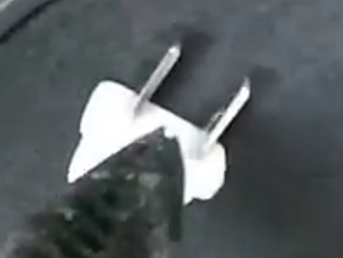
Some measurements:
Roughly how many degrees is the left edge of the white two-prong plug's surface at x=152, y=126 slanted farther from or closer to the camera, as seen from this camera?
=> 6° farther from the camera
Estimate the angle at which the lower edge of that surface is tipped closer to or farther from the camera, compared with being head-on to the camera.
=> 27° farther from the camera
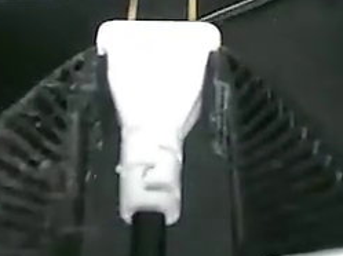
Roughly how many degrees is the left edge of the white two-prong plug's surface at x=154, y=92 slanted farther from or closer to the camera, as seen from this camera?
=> 2° farther from the camera
